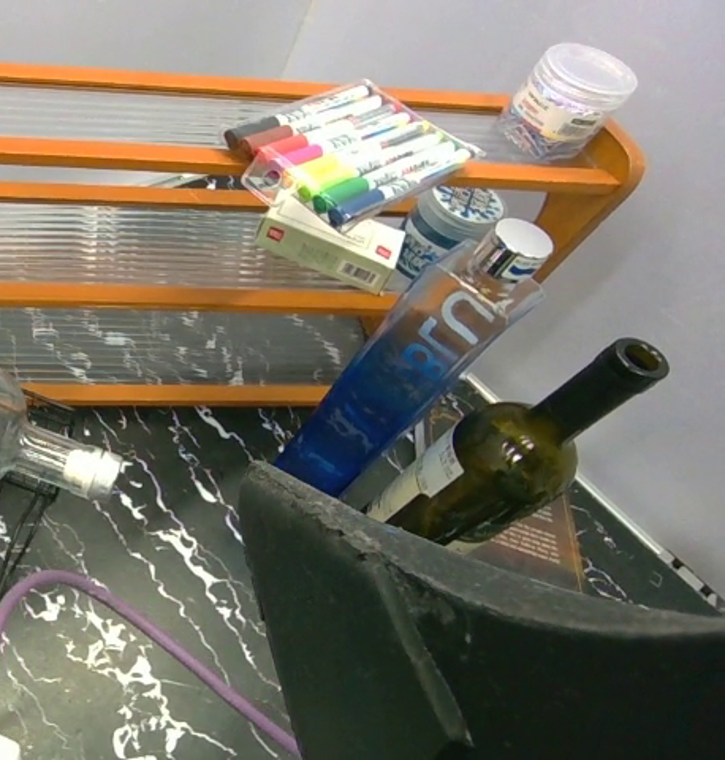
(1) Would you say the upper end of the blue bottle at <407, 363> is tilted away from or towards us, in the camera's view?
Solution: towards us
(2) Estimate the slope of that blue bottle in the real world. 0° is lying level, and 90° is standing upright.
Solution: 87 deg
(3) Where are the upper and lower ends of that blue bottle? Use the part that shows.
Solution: <533, 224> and <298, 483>
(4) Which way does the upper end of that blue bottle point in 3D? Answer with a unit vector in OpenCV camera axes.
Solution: [0.47, -0.60, -0.65]
